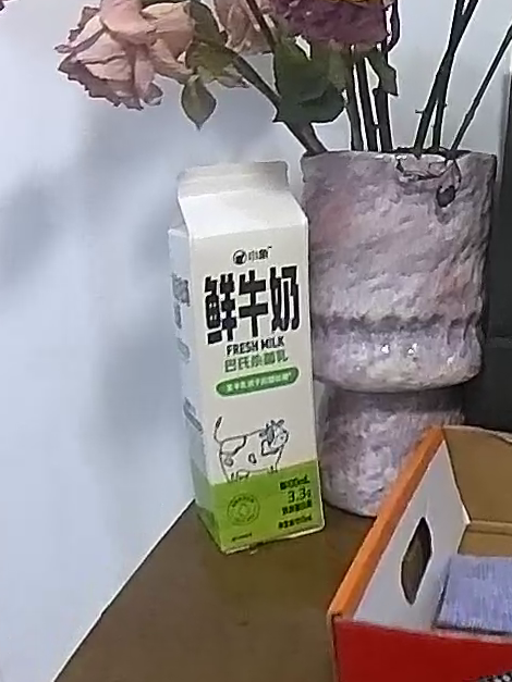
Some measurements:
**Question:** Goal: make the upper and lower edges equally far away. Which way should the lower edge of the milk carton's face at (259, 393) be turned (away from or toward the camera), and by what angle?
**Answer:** Turn it 15 degrees toward the camera

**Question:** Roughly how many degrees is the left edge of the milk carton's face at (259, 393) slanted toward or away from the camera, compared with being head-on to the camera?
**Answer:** 17 degrees toward the camera

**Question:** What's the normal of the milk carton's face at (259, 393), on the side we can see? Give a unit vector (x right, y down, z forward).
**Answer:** [0.27, 0.19, -0.94]

